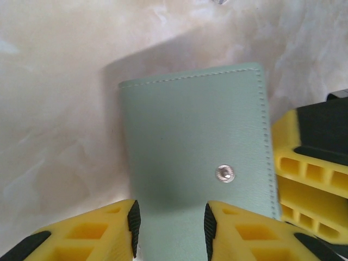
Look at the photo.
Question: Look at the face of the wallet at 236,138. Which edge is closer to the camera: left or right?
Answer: Left

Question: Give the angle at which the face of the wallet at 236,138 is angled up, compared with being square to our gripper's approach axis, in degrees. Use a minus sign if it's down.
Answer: 21

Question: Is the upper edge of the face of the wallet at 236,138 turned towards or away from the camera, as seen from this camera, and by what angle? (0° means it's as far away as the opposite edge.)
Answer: Towards by 7°

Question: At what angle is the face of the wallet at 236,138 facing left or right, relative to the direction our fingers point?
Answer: Right by 13°

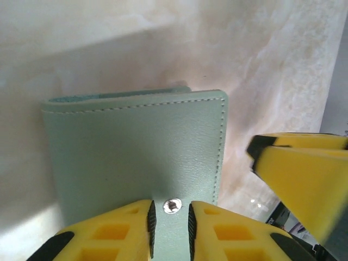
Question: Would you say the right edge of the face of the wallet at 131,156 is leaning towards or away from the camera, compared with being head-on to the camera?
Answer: Away

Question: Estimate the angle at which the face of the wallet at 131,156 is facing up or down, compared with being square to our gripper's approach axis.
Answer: Up by 3°

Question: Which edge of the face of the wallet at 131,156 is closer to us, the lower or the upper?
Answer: Upper

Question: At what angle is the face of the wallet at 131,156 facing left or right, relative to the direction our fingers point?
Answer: Right by 24°

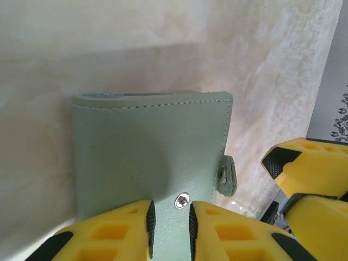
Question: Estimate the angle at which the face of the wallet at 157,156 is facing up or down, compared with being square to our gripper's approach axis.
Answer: Up by 5°

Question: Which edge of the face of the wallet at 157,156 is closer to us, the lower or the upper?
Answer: Upper

